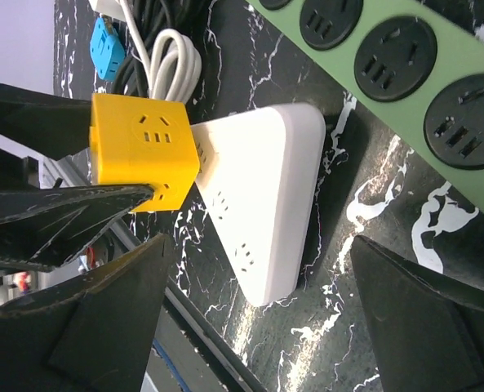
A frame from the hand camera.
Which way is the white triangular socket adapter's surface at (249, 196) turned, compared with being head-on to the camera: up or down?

down

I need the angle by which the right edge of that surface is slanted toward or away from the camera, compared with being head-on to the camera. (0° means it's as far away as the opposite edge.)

56 degrees toward the camera

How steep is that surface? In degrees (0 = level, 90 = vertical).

11 degrees

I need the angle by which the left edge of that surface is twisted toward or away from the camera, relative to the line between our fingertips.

52 degrees away from the camera

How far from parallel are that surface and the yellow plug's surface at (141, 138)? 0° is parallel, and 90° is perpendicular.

90 degrees

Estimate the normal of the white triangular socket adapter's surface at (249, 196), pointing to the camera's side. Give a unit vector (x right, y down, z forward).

x=-0.83, y=0.20, z=-0.52

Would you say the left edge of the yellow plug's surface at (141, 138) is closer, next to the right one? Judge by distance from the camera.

yes

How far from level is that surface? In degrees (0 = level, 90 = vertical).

79 degrees

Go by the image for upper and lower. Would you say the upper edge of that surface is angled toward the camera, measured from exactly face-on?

no

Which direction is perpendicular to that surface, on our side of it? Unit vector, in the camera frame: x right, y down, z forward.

x=0.39, y=-0.49, z=-0.78

